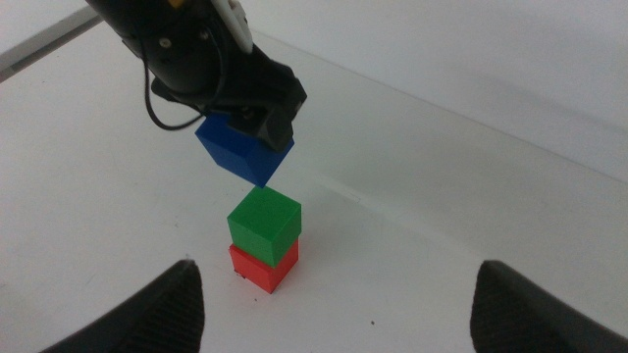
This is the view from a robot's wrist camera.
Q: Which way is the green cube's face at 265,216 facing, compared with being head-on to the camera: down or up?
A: up
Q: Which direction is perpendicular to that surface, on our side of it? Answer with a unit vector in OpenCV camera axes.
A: [0.05, -0.61, -0.79]
